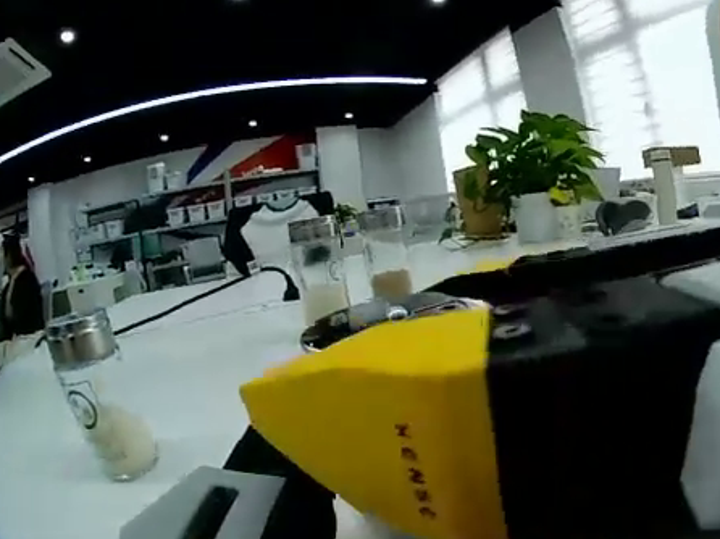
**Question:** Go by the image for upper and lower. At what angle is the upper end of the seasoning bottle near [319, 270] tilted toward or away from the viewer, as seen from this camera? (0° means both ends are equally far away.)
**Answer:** toward the viewer by 6 degrees

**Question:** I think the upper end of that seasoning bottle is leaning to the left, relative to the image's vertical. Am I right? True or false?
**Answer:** true

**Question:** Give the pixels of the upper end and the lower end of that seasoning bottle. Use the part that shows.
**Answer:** [311, 217] and [330, 322]

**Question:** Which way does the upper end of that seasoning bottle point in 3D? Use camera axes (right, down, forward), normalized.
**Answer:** x=-0.17, y=-0.98, z=-0.13

